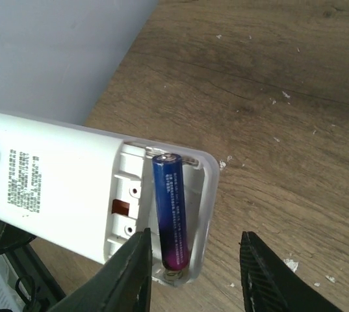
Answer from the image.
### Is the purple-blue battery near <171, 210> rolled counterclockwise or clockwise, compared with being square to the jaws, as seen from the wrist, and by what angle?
CCW by 3 degrees.

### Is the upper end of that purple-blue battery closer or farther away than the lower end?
Closer.

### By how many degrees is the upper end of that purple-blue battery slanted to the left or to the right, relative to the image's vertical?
Left by 5 degrees.

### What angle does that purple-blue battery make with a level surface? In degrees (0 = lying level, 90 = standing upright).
33 degrees.

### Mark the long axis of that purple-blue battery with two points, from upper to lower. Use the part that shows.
<166, 153> and <176, 271>

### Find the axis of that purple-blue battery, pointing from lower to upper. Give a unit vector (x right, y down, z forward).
x=-0.08, y=-0.96, z=-0.25

